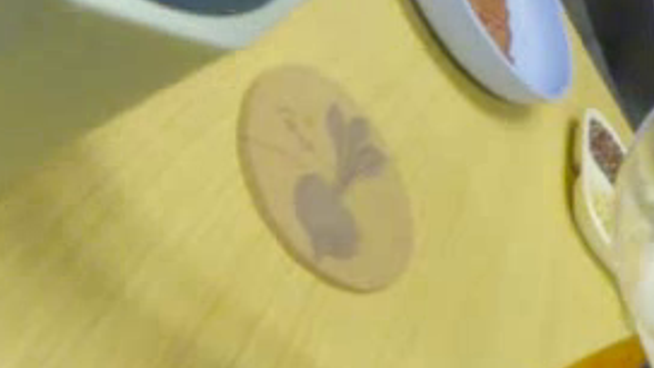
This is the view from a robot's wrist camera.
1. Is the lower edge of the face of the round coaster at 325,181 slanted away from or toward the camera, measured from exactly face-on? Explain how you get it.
Normal (right, down, forward): (0.76, -0.34, -0.55)
Result: Toward the camera
